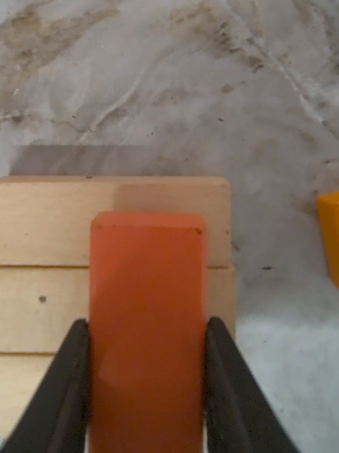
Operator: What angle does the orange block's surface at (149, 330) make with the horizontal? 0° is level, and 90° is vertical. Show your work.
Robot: Normal (right, down, forward): x=0.03, y=0.18, z=-0.98
Up: x=0.03, y=0.25, z=-0.97
Result: 4 deg.
